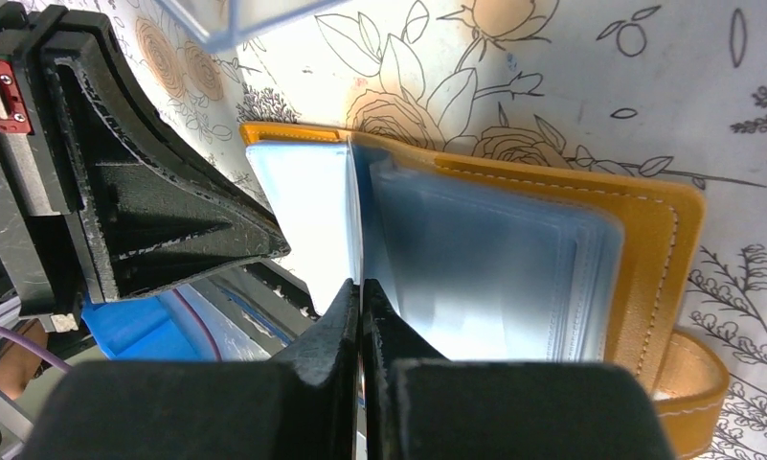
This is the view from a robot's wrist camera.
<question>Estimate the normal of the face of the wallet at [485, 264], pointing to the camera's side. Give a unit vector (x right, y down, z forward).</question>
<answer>x=-0.61, y=0.51, z=-0.61</answer>
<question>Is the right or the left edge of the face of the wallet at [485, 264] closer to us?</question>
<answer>right</answer>
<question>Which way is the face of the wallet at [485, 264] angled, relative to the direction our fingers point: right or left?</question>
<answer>left</answer>
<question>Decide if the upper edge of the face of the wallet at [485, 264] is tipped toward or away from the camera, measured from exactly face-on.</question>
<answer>toward</answer>
